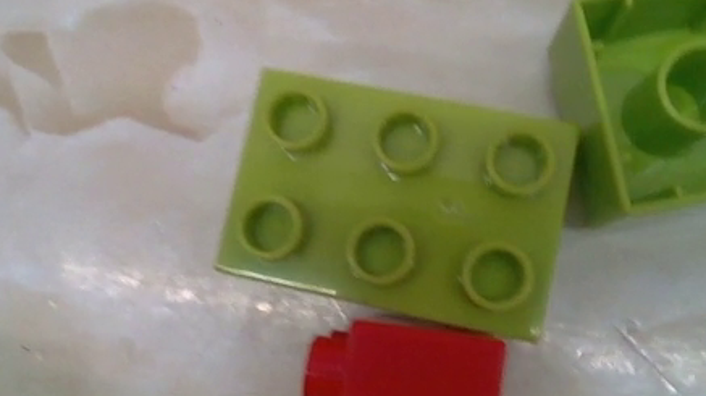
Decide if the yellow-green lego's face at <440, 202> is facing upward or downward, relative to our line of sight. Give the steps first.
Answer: Normal (right, down, forward): x=-0.12, y=-0.18, z=-0.98
Result: Up.
